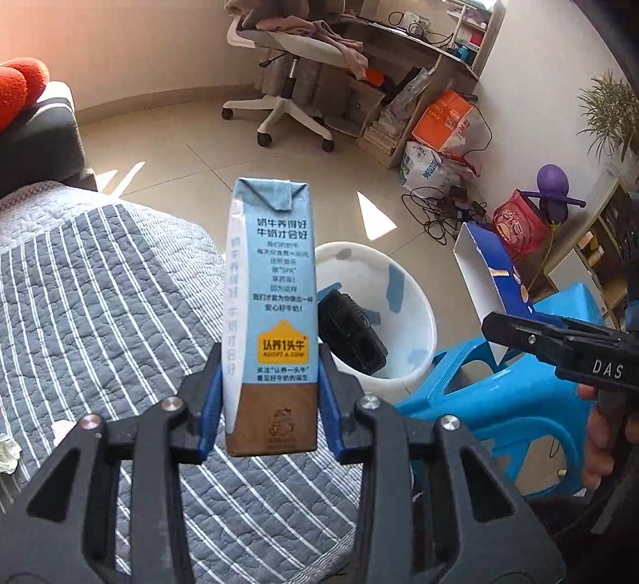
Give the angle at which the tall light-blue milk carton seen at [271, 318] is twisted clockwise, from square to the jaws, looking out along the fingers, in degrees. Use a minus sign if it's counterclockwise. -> -1
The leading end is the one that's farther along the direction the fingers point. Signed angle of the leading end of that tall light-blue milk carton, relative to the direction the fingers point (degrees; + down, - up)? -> -57
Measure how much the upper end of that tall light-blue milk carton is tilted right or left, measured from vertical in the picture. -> left by 1 deg
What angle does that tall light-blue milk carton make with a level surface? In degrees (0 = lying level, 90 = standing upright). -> 16 deg
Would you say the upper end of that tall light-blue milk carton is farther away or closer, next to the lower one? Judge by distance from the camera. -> farther away
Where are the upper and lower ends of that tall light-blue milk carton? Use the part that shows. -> [269, 177] and [272, 458]
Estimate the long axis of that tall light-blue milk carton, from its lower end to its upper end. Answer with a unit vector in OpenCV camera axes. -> [-0.06, -0.96, 0.27]
